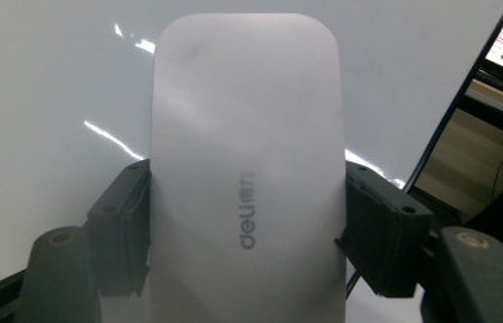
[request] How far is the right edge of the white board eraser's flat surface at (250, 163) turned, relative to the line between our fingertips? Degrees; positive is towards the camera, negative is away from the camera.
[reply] 1
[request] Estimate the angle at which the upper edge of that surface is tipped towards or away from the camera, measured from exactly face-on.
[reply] away by 6°
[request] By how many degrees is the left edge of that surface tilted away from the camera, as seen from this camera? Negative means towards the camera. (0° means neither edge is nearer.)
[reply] -6
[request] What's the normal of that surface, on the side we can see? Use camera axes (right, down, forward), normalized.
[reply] x=0.10, y=-0.11, z=-0.99
